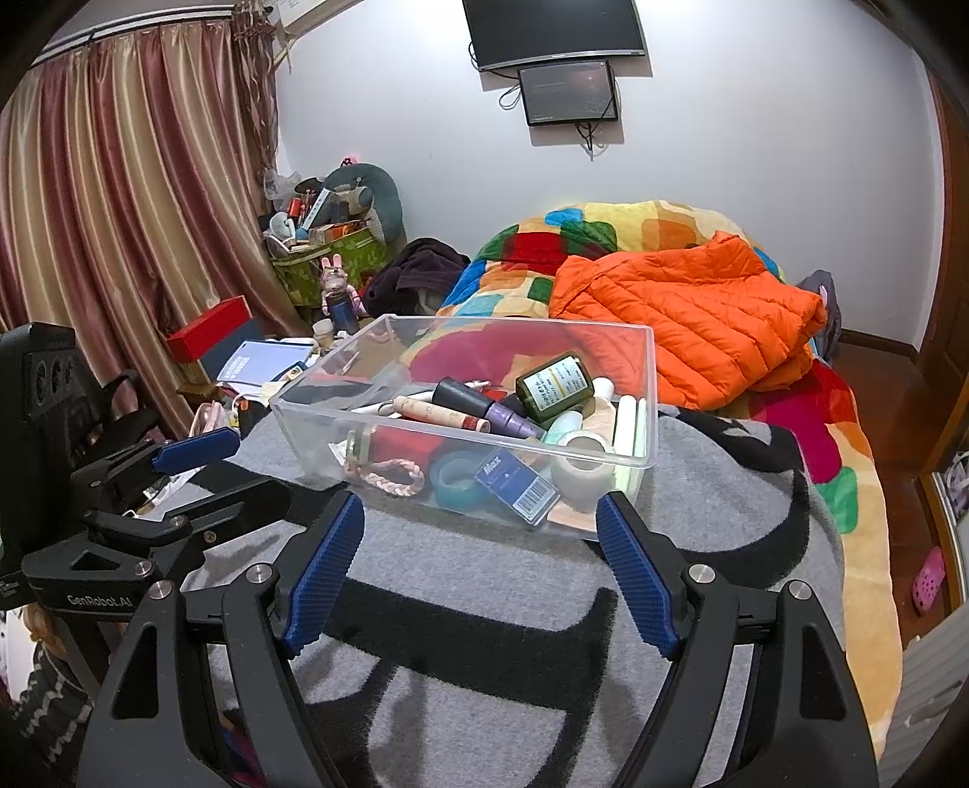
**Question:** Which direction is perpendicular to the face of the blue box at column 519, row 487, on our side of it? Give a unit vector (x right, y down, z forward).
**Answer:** x=-0.35, y=0.57, z=-0.74

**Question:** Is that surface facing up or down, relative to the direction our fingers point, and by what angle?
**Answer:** 25 deg down

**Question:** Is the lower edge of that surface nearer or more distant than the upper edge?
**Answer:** more distant

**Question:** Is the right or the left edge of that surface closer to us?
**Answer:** the right edge

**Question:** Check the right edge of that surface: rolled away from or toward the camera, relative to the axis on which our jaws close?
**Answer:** toward the camera

